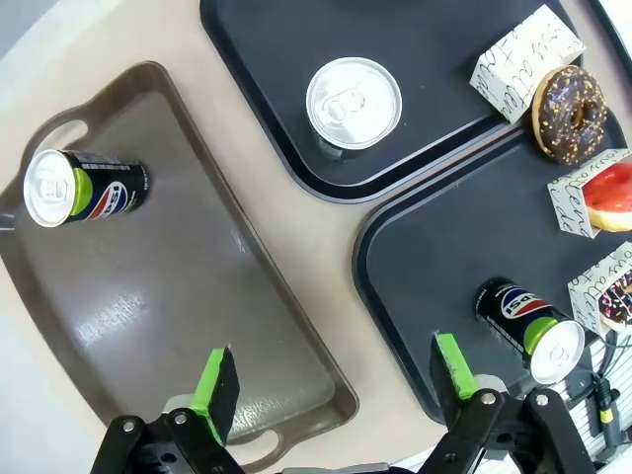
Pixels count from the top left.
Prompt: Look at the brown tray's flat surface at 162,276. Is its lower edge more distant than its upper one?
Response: yep

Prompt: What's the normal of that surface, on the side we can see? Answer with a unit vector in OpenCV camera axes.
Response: [-0.01, 0.17, -0.99]

